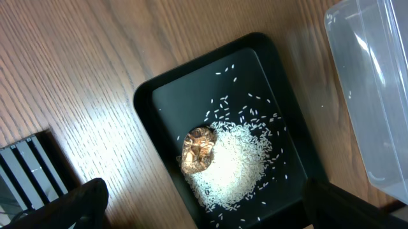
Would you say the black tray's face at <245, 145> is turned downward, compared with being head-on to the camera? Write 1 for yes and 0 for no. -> 1
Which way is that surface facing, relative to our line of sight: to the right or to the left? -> Right
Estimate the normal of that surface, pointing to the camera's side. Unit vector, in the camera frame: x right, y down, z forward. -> [0.10, 0.11, -0.99]
